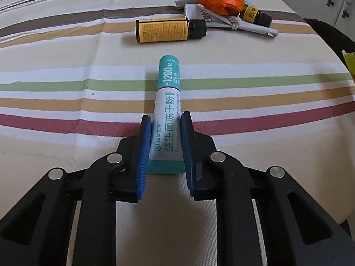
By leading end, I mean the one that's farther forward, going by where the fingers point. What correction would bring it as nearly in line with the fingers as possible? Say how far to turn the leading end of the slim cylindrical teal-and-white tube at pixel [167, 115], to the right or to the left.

Turn it left by 3 degrees

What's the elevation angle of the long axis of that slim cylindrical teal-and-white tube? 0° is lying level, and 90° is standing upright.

2 degrees

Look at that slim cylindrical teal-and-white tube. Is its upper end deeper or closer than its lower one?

Deeper

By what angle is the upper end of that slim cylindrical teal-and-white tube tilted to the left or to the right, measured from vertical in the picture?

Right by 2 degrees

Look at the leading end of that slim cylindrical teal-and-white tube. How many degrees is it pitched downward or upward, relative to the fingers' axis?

Up by 27 degrees

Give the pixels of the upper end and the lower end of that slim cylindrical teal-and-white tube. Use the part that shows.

[169, 55] and [164, 174]

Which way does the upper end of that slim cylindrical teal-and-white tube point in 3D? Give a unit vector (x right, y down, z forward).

x=0.00, y=-0.87, z=0.50

